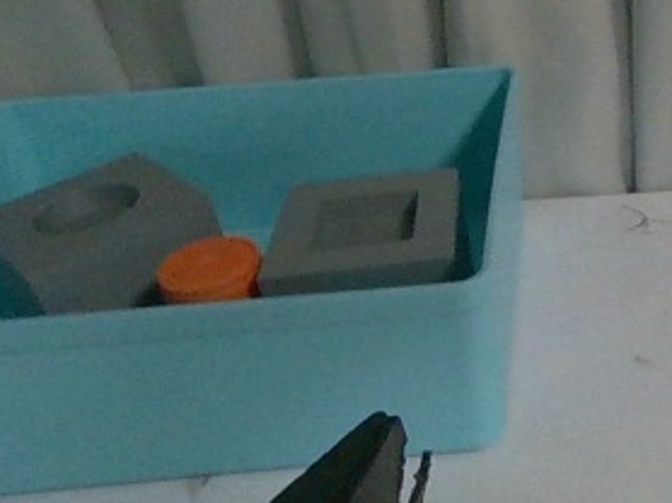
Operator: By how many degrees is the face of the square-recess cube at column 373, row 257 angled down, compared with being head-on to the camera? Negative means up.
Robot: -57
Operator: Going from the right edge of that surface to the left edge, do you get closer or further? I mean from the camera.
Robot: further
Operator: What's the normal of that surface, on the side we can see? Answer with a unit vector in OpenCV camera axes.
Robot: [-0.21, -0.83, -0.52]
